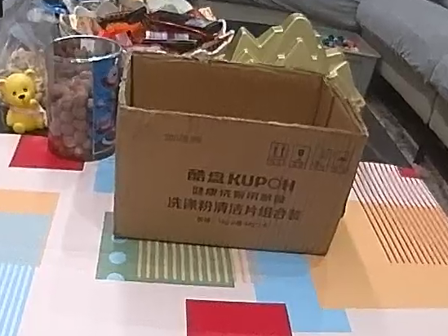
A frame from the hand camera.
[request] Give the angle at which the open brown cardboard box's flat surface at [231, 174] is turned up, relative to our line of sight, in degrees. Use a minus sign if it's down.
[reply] -33
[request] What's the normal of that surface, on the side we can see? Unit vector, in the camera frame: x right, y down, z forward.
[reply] (0.07, 0.53, -0.84)
